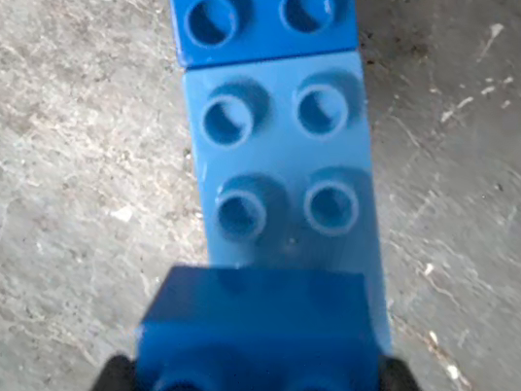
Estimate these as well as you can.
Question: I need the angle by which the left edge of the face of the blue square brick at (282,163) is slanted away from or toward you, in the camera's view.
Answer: Away by 1°.

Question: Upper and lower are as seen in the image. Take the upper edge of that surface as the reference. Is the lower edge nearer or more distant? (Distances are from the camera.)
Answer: More distant.

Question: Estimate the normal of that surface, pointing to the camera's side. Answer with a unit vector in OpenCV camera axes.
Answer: (-0.05, 0.38, -0.92)

